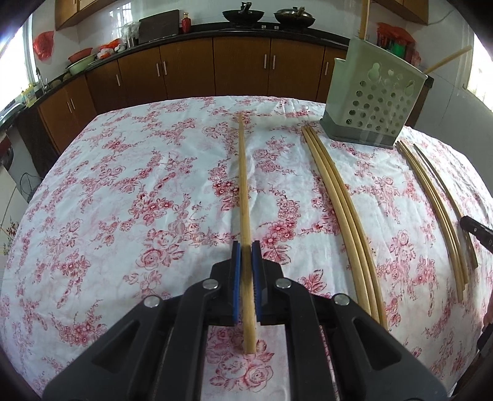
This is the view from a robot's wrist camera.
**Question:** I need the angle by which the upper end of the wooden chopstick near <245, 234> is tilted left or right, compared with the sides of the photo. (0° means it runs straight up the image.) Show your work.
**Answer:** Ends: upper <240, 113>; lower <250, 354>
Result: 2 degrees left

